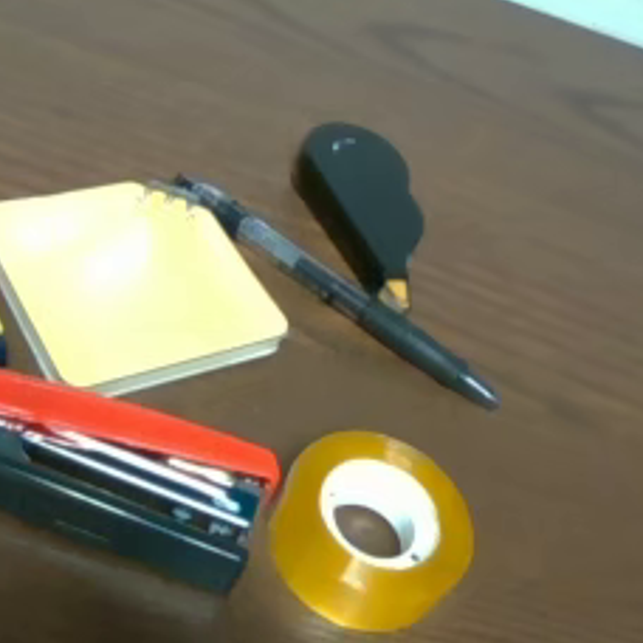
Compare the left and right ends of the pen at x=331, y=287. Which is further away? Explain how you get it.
Ends: left x=166, y=169; right x=497, y=405
Axis, right to left (right, down, forward): [-0.79, -0.58, 0.21]
Result: Left.
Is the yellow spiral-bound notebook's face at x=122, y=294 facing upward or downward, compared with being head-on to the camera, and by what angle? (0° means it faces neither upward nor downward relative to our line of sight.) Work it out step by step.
Normal (right, down, forward): [0.32, -0.65, -0.69]
Result: 43 degrees up.
